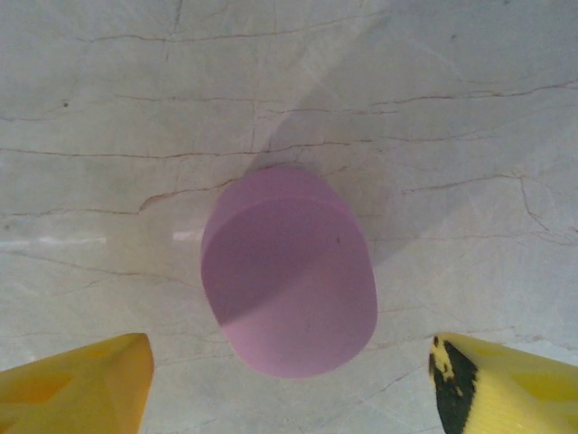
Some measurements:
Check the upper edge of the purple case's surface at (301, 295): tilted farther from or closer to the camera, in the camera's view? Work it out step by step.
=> Normal (right, down, forward): [0.15, 0.48, -0.87]
Result: closer
